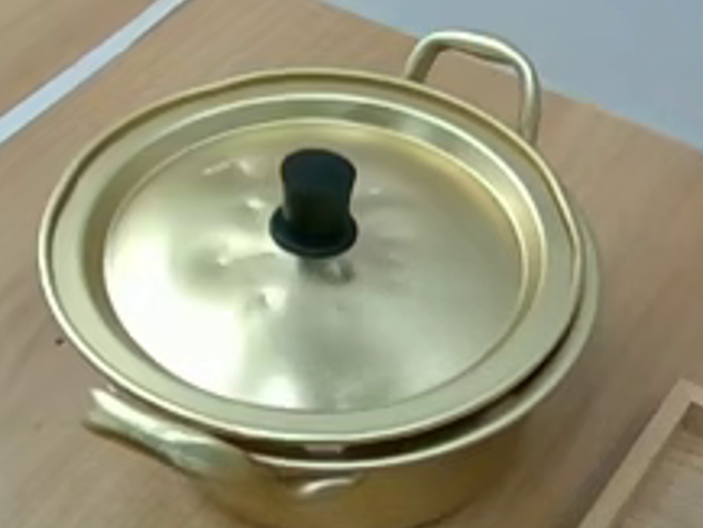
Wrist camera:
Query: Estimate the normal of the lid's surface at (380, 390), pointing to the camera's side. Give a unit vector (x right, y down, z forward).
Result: x=-0.01, y=-0.72, z=-0.69
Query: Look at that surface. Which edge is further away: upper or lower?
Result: Upper.
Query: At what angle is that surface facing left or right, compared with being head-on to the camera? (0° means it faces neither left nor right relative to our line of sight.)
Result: 0 degrees.
